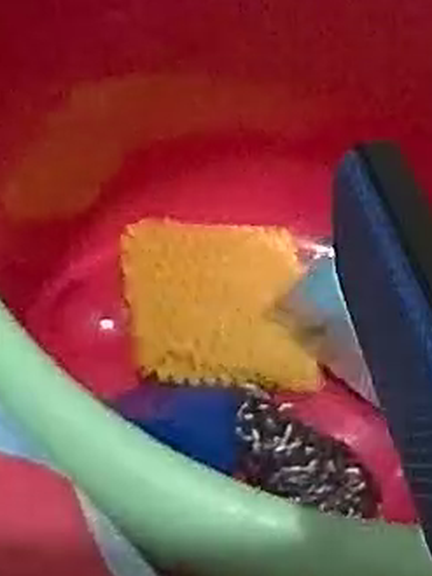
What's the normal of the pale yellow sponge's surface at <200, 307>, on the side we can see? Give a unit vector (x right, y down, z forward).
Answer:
x=0.23, y=-0.47, z=-0.86
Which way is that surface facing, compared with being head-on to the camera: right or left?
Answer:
right
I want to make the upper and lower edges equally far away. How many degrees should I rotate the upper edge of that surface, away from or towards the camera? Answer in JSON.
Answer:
{"turn": "towards", "degrees": 27}
